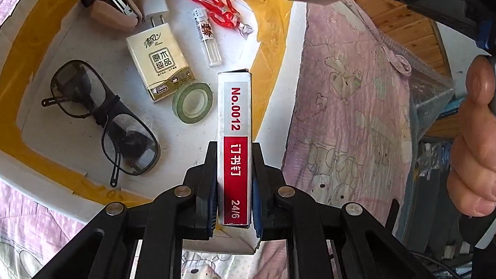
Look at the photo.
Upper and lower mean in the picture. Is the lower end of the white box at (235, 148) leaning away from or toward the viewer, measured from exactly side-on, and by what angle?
away from the viewer by 6 deg
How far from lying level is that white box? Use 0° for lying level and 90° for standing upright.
4 deg
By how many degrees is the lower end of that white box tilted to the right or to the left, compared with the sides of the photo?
to the left by 1 deg
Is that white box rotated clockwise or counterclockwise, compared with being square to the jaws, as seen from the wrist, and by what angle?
clockwise by 1 deg
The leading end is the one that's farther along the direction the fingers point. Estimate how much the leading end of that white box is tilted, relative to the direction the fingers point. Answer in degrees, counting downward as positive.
-65
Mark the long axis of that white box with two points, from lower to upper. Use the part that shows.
(234, 226) and (237, 70)
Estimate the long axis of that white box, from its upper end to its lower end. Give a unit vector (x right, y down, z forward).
x=-0.01, y=1.00, z=0.06
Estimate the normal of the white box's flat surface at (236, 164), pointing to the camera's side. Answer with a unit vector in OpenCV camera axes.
x=0.04, y=0.05, z=-1.00
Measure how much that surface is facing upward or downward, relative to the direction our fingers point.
upward by 25 deg
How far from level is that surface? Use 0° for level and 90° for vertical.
32 deg
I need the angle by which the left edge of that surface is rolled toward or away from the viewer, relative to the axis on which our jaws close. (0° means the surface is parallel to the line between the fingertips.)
away from the viewer by 2 deg
